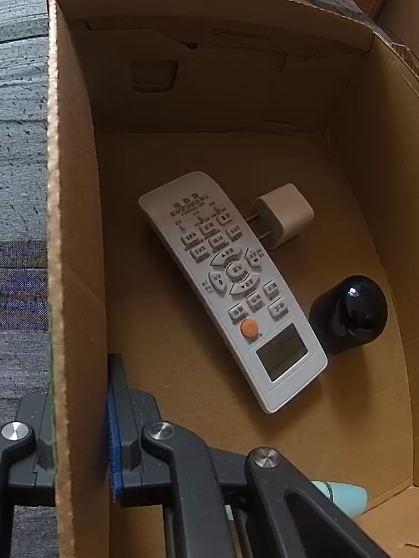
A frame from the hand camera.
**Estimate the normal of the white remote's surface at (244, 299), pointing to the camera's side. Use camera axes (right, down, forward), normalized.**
x=0.32, y=-0.27, z=-0.91

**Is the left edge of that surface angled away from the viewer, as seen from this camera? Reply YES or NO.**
NO

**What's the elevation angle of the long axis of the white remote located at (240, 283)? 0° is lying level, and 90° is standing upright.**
7°

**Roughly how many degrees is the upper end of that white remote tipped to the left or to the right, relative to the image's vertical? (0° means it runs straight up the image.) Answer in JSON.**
{"direction": "left", "degrees": 32}

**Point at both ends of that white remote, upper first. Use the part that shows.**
(166, 178) and (302, 395)

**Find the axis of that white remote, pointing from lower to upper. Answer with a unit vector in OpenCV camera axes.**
x=-0.55, y=-0.83, z=0.05

